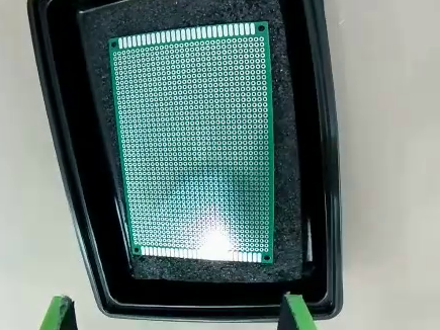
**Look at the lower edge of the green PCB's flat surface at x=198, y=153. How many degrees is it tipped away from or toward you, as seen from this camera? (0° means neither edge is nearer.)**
Away by 13°

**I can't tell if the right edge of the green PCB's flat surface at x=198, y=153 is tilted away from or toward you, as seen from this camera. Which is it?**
Toward

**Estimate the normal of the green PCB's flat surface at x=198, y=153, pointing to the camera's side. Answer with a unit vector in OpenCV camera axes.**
x=-0.15, y=0.25, z=-0.96

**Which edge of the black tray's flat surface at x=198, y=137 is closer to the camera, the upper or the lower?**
Upper

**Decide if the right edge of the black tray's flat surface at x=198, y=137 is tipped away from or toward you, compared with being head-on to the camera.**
Toward

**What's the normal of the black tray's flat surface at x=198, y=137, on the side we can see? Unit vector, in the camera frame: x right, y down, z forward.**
x=-0.15, y=0.24, z=-0.96

